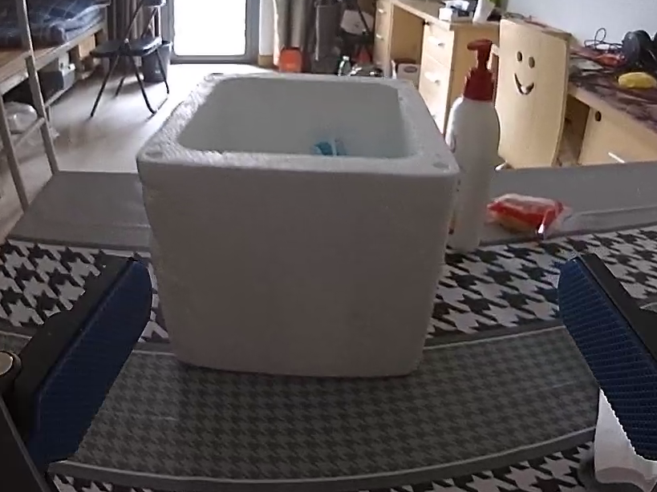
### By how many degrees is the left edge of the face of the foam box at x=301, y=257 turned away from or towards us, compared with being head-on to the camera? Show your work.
Normal (right, down, forward): (0.00, 0.58, -0.81)
Result: 4 deg away

